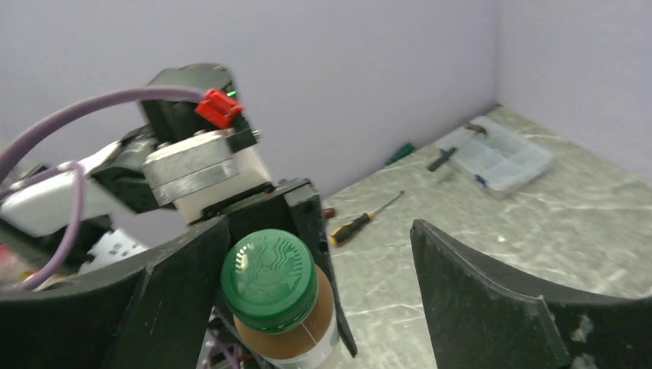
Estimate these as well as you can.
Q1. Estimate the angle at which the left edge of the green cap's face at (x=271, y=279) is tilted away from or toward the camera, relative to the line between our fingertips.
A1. Away by 3 deg.

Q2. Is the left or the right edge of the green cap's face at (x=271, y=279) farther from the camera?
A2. Left.

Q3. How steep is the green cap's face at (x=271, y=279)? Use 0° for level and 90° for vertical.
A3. 24 deg.

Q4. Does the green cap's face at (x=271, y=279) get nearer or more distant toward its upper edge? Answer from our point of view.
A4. More distant.

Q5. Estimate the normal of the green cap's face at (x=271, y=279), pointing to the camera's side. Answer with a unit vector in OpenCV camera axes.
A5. [-0.08, -0.49, -0.87]

